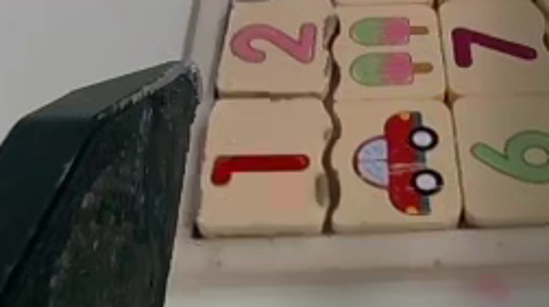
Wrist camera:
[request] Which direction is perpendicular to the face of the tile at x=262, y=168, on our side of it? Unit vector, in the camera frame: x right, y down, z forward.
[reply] [-0.09, -0.63, -0.77]
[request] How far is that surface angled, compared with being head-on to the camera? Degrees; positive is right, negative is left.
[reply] -7
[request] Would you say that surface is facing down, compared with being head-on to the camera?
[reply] No.
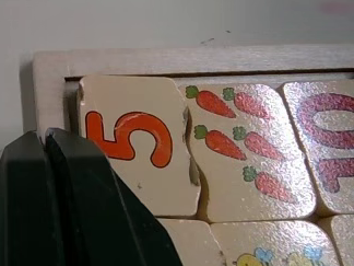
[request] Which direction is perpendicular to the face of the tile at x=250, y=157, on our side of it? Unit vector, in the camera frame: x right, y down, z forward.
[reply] [0.35, -0.36, -0.87]
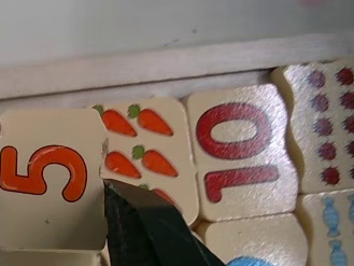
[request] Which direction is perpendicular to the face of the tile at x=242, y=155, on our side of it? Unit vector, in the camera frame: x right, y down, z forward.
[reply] [0.40, -0.11, -0.91]
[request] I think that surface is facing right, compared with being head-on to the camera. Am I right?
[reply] Yes.
